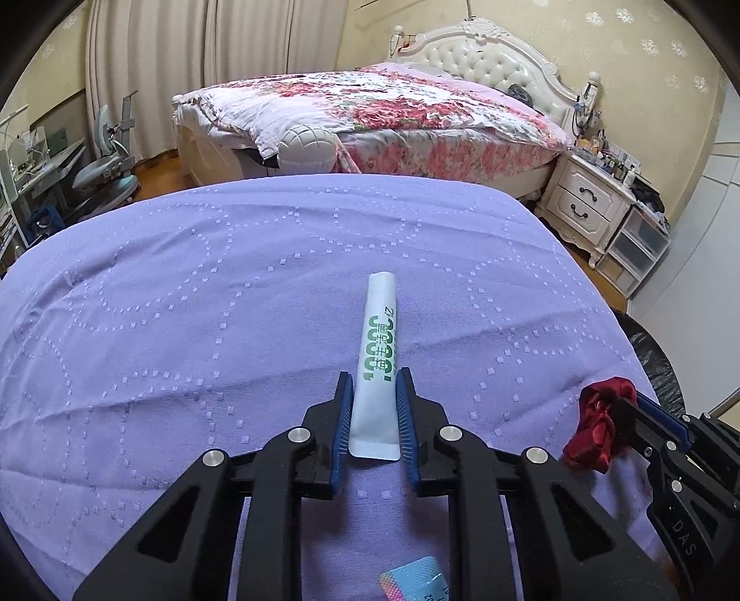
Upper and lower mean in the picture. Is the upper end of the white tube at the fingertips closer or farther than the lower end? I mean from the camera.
farther
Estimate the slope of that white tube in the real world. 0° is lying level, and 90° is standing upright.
2 deg
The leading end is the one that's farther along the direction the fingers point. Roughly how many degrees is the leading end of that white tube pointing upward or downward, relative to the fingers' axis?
38 deg up
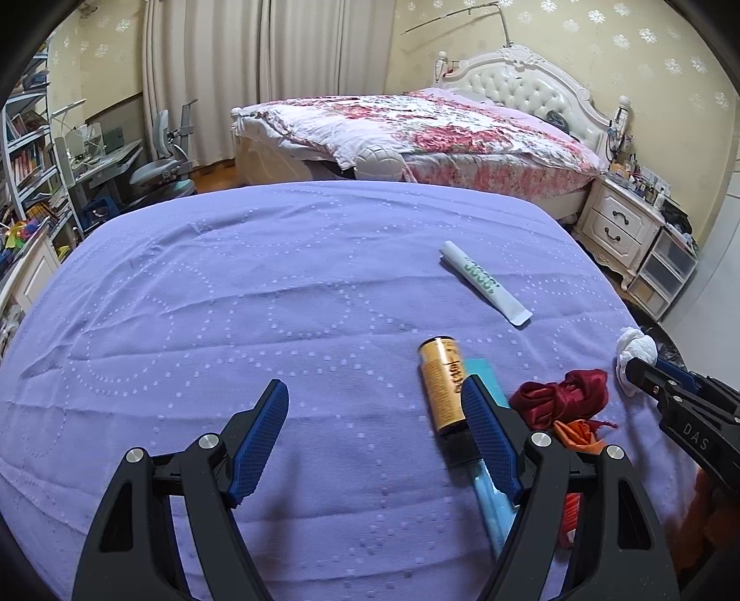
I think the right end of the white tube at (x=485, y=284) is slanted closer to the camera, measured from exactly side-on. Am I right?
yep
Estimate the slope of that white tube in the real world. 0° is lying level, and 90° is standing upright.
5 deg
